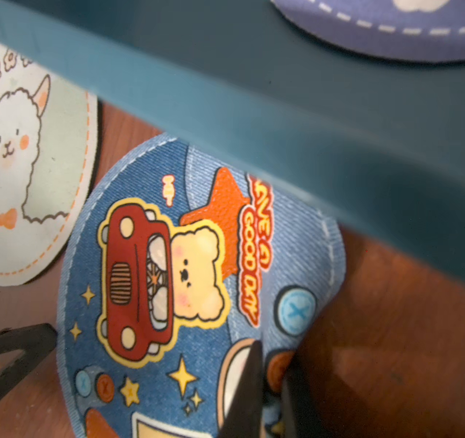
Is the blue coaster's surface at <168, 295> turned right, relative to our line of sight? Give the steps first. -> Normal (right, down, forward): x=-0.50, y=-0.04, z=-0.86
Result: no
